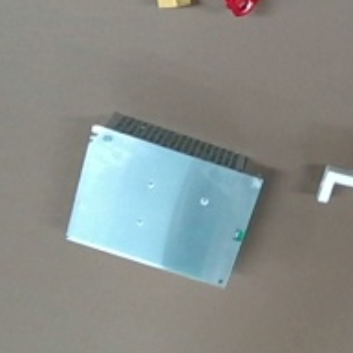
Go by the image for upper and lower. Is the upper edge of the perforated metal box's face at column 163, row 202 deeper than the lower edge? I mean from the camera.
no
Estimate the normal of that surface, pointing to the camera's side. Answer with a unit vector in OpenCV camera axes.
[-0.17, 0.37, -0.91]
